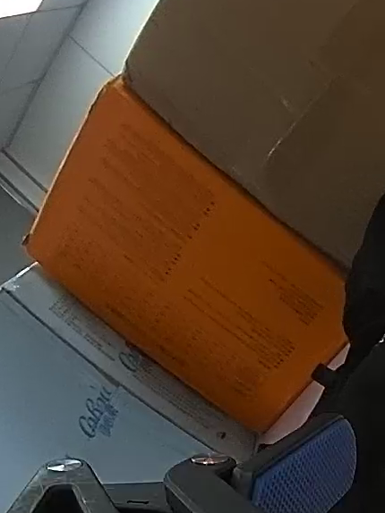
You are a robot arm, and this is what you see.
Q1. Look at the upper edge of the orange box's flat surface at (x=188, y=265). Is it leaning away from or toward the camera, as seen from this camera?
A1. Toward.

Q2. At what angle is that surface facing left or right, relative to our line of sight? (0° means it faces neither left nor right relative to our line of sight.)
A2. Left by 24°.

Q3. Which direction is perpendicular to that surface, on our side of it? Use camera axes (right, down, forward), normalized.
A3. (-0.35, 0.47, -0.81)

